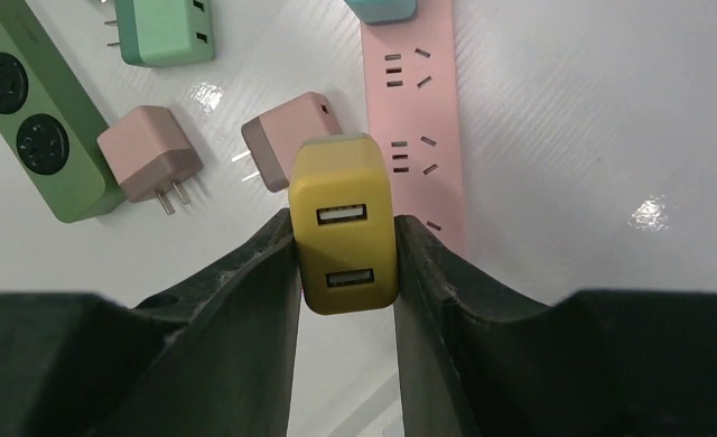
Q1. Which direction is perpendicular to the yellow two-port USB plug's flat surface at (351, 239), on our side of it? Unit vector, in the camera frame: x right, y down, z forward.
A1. [0.08, 0.34, -0.94]

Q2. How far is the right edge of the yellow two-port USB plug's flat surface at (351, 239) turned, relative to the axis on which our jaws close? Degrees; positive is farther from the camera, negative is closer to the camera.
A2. 4

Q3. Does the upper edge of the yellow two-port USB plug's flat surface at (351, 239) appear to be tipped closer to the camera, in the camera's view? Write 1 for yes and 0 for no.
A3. 1

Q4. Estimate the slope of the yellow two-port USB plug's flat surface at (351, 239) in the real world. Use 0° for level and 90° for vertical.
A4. 18°.

